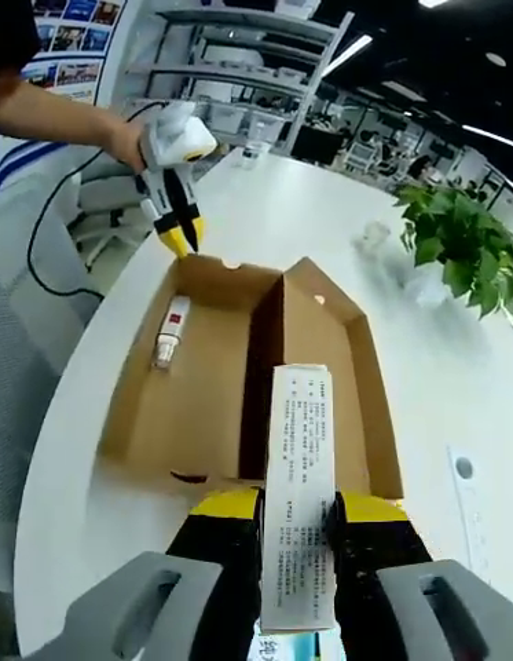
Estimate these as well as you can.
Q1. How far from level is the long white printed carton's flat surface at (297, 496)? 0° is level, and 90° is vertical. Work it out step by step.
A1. Normal (right, down, forward): x=0.02, y=-0.65, z=-0.76
Up: x=0.23, y=-0.68, z=-0.70
Result: 12 deg.

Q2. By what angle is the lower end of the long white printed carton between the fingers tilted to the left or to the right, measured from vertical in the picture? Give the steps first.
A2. Ends: lower (297, 634); upper (301, 365)
Result: 1 deg left.

